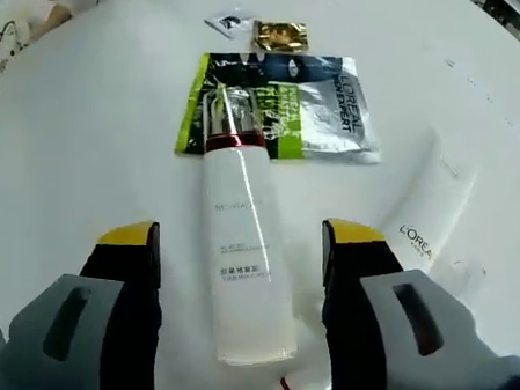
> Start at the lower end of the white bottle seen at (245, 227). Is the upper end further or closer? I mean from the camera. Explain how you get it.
Ends: upper (228, 87); lower (263, 363)
Axis, lower to upper (right, down, forward): (-0.15, -0.93, 0.34)
Result: Further
